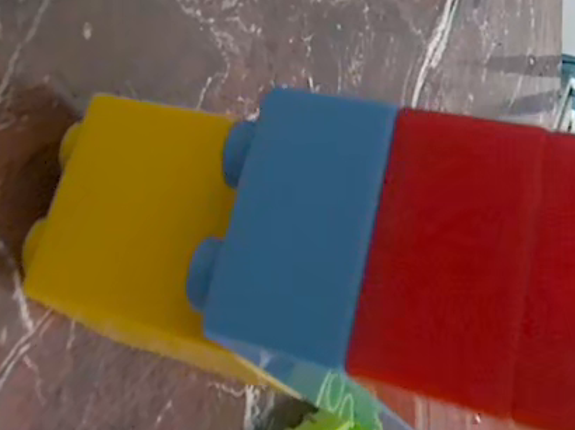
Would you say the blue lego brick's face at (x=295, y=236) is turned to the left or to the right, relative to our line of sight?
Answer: to the left
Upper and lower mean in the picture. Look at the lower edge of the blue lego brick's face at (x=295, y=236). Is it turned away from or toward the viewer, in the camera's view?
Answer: toward the viewer
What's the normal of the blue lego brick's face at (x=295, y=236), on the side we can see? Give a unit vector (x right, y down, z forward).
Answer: x=-0.37, y=-0.27, z=-0.89
